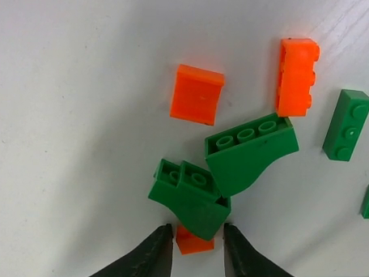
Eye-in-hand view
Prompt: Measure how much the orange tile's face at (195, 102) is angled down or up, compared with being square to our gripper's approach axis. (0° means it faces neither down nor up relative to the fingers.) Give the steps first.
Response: Normal (right, down, forward): [0.00, 0.20, -0.98]
Fingers: [0.05, -0.65, 0.76]
Result: 29° up.

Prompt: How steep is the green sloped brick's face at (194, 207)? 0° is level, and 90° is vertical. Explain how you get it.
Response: Normal (right, down, forward): [-0.09, 0.45, -0.89]
Up: [-0.07, 0.43, -0.90]
Result: 2°.

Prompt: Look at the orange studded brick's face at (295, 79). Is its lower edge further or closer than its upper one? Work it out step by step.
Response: Normal (right, down, forward): [-0.11, 0.40, -0.91]
Result: Further.

